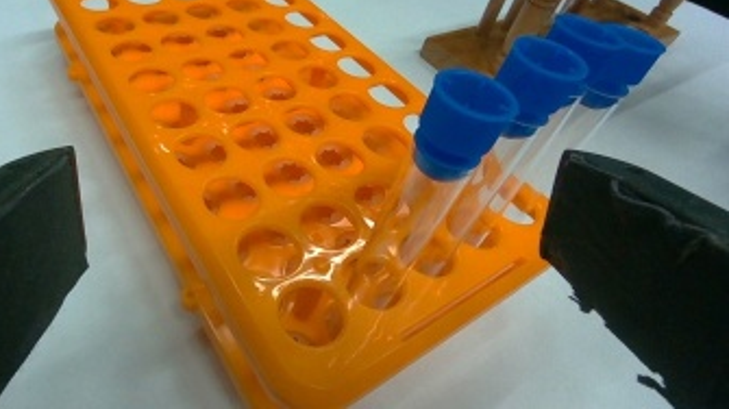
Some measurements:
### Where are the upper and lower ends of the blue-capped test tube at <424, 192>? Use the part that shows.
<485, 76> and <364, 304>

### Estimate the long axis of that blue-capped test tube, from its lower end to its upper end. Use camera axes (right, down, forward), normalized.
x=0.21, y=-0.55, z=-0.81

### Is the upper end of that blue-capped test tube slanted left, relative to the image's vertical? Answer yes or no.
No

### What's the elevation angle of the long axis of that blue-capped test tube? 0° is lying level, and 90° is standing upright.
82°

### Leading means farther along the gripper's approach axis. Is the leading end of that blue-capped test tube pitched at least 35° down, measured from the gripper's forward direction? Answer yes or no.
Yes

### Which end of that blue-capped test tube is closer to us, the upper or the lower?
Upper

